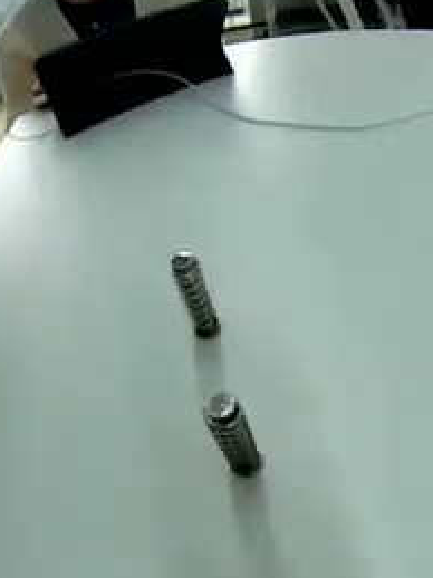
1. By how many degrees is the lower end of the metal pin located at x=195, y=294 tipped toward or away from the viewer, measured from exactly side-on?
43 deg away
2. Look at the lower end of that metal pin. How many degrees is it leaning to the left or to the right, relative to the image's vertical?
21 deg right
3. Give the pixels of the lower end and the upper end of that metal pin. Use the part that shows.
x=211, y=337 and x=179, y=252
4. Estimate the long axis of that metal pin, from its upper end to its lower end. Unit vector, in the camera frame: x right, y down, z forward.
(0.23, 0.70, 0.68)
